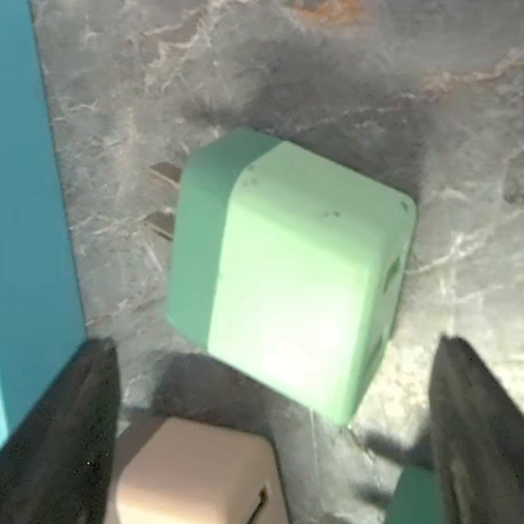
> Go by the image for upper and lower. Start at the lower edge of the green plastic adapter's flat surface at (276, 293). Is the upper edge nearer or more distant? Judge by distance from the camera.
Nearer.
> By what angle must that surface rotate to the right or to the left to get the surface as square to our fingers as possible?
Turn it right by 29 deg.
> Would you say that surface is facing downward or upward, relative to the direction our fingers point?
Up.
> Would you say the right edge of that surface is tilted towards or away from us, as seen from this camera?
Towards.
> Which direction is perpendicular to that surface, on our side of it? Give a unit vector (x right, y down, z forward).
x=-0.47, y=0.44, z=-0.77
